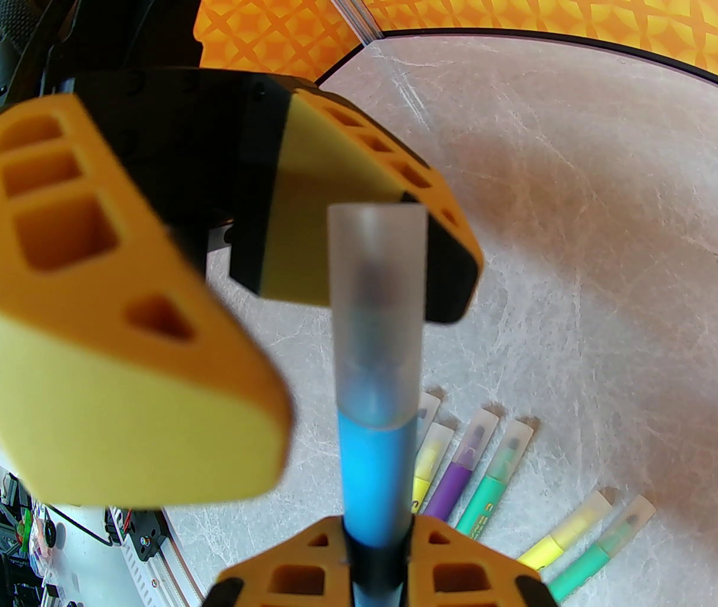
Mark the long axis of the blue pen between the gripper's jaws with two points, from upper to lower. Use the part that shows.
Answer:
(377, 204) and (379, 606)
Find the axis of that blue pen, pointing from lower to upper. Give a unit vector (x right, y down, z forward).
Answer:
[-0.02, -0.96, -0.26]
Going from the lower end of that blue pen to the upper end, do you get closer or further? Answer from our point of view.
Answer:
Closer.
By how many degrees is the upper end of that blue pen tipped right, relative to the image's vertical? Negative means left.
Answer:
0
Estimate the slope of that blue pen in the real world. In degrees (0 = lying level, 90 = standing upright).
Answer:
40°.
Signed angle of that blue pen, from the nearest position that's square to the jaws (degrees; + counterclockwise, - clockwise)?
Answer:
0
